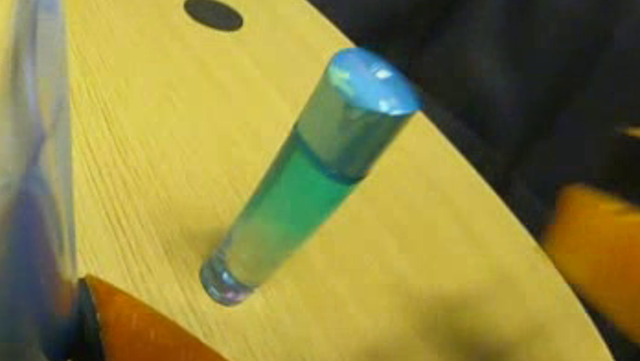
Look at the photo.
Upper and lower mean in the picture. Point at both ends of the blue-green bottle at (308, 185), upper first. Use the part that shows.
(388, 62) and (214, 300)

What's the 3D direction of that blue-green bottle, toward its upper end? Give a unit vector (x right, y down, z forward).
x=0.42, y=-0.64, z=-0.65

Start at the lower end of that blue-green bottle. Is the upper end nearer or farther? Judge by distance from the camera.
Nearer.

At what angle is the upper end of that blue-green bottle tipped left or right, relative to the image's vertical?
36° right.

